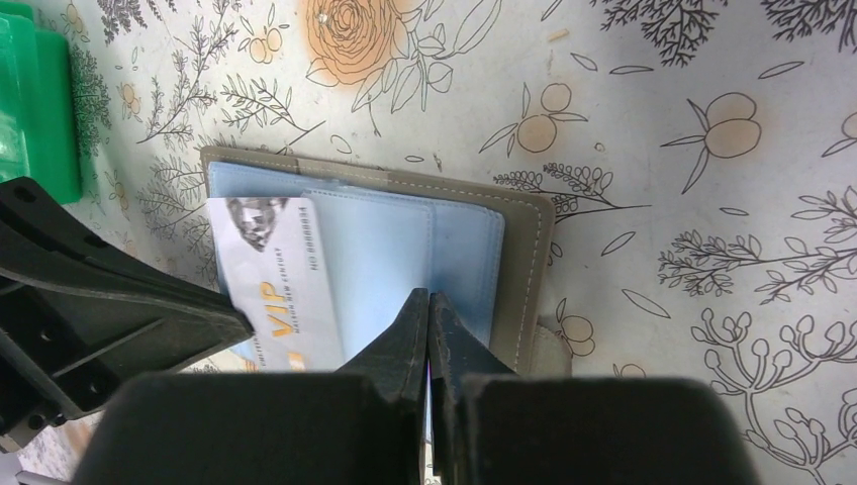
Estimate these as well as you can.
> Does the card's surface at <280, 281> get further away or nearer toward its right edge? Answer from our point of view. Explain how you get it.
Normal (right, down, forward): [-0.38, 0.33, -0.86]
Result: nearer
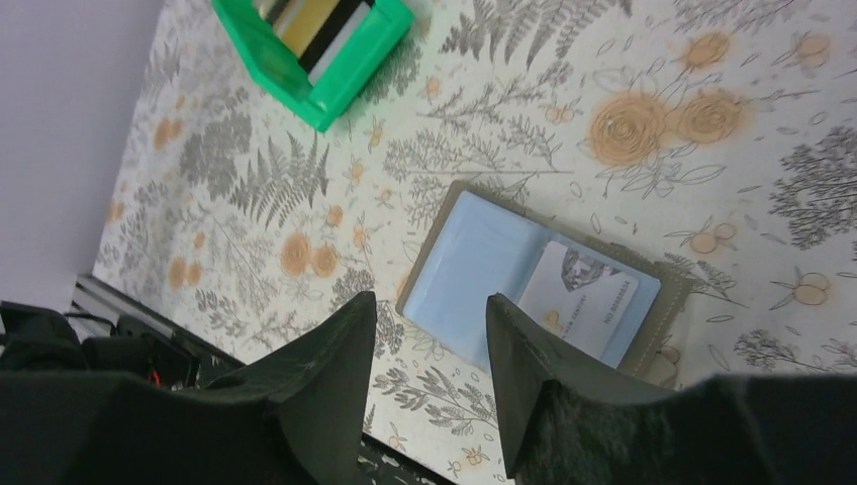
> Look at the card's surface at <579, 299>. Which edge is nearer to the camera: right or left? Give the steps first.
Normal (right, down, forward): [-0.54, -0.18, -0.82]
Result: right
